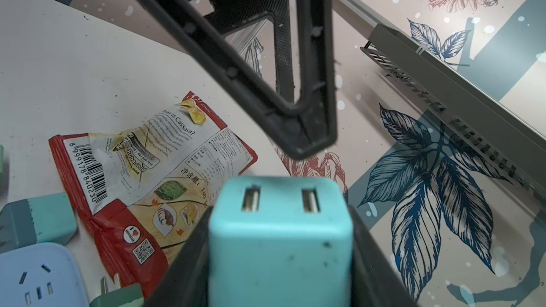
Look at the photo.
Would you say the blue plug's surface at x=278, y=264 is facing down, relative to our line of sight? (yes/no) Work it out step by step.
Normal (right, down, forward): [-0.01, 0.34, -0.94]
Result: Yes
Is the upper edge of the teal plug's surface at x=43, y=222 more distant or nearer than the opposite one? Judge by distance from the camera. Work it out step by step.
Normal (right, down, forward): [0.65, -0.64, -0.40]
Result: More distant
